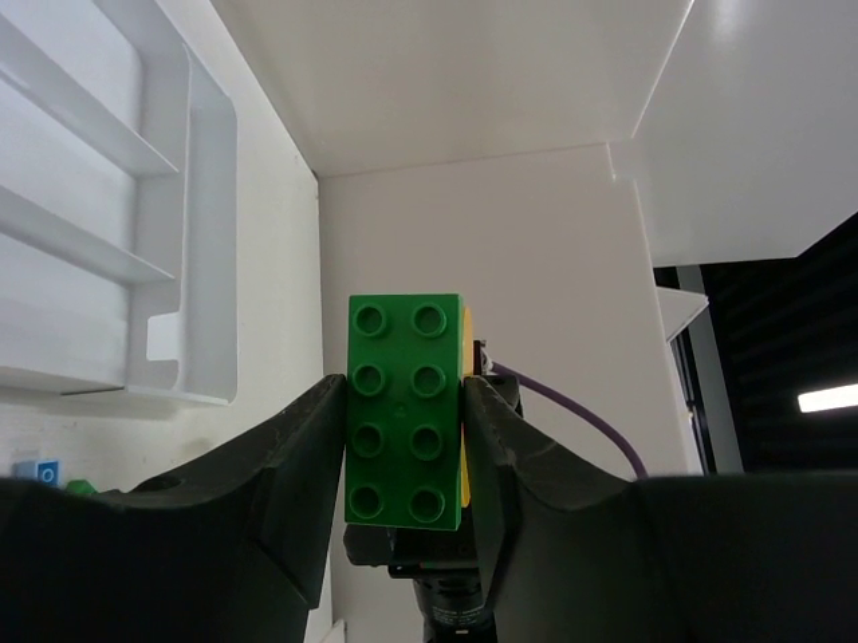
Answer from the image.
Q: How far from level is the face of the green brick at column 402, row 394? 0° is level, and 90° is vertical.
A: 87 degrees.
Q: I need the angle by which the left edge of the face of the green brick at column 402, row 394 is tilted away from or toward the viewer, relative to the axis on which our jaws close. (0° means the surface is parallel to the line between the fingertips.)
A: Away by 7 degrees.
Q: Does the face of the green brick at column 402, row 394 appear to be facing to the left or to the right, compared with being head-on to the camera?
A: Left.
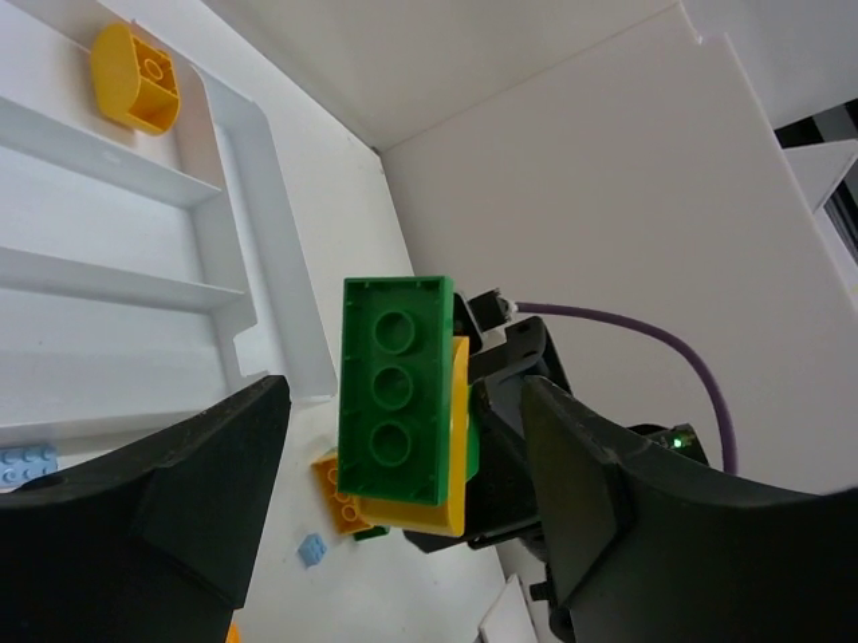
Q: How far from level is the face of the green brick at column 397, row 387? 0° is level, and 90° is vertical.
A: 87 degrees.
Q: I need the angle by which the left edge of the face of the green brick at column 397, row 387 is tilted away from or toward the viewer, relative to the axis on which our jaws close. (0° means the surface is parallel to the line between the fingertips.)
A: Away by 17 degrees.
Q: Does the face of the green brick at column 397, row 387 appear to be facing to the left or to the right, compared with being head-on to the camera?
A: Left.
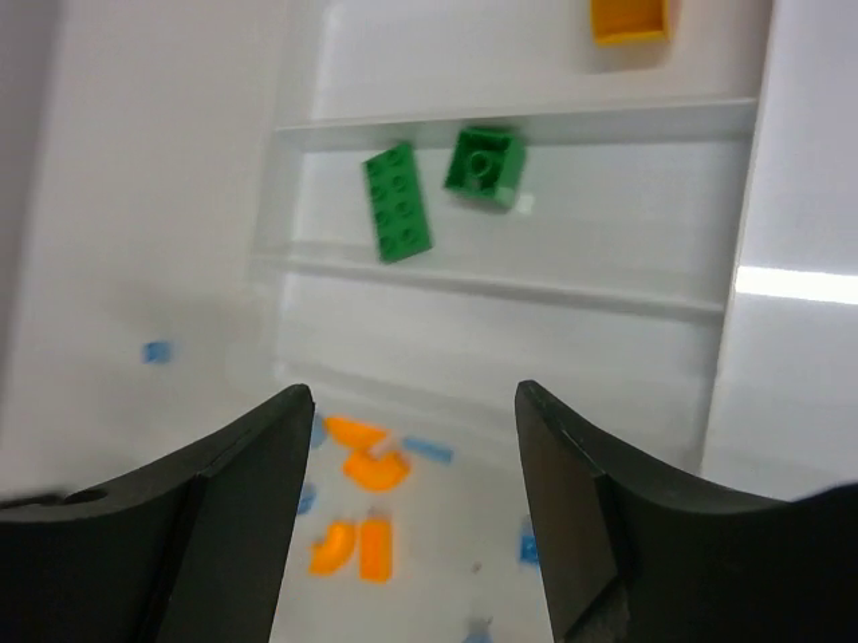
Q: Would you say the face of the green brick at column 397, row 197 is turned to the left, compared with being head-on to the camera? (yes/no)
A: Yes.
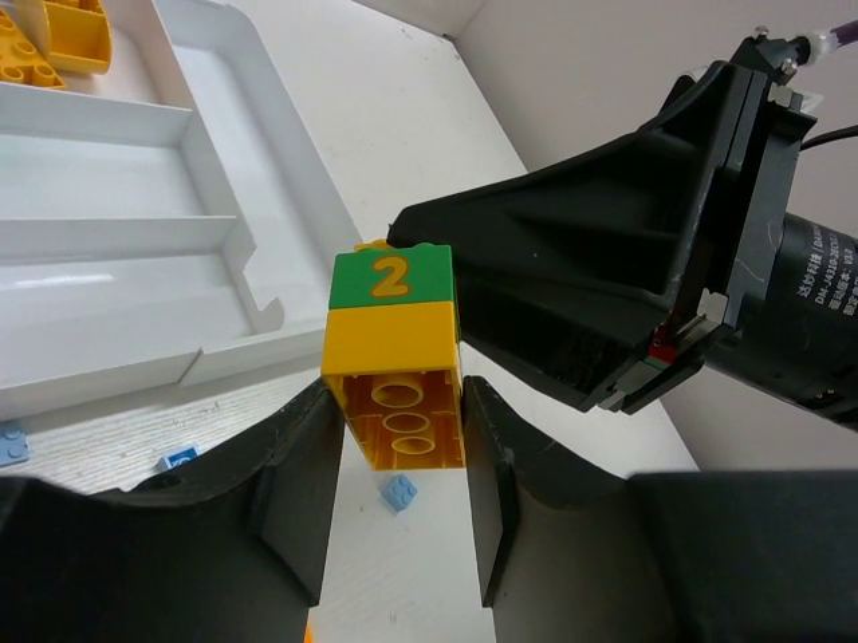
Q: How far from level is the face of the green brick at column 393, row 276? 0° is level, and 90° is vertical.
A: 45 degrees.
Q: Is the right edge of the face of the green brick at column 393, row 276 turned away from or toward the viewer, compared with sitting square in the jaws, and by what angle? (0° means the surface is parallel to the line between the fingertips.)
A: Toward by 6 degrees.
